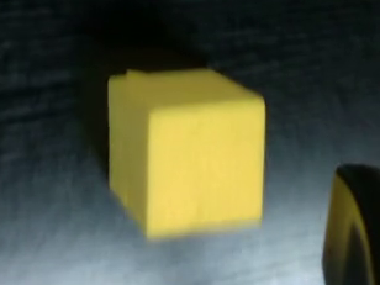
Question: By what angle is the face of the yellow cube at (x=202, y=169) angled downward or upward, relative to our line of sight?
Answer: 18 deg down.

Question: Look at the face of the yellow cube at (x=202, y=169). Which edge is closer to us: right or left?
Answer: Left.

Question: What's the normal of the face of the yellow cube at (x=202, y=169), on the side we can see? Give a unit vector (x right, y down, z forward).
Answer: [0.35, 0.25, -0.90]

